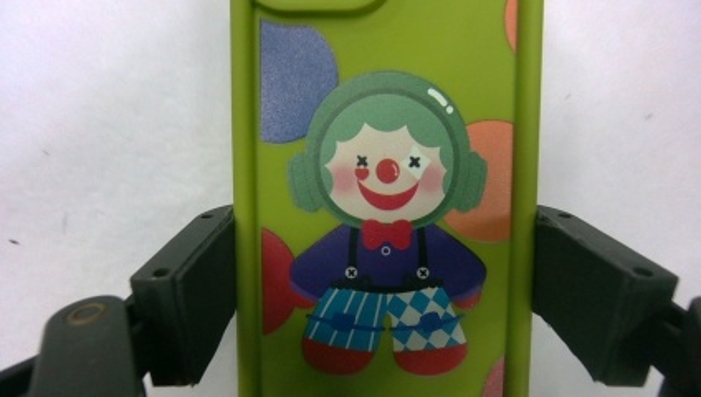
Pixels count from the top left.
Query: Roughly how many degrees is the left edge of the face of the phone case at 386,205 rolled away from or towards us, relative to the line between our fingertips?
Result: 0 deg
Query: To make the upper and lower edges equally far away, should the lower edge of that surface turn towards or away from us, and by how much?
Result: turn it 6 deg towards us
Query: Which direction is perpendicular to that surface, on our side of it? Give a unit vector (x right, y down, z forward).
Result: x=-0.01, y=0.08, z=-1.00
